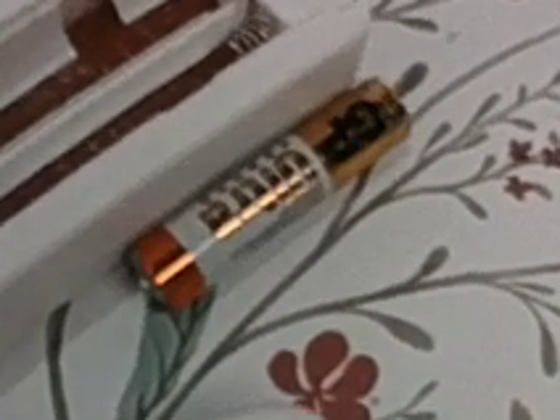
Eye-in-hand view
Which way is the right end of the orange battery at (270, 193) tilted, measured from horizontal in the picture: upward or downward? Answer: up
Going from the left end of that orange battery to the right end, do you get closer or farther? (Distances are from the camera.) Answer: farther
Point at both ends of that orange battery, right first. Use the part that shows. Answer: (399, 98) and (142, 289)
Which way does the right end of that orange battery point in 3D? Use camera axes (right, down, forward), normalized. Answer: x=0.76, y=-0.57, z=0.31
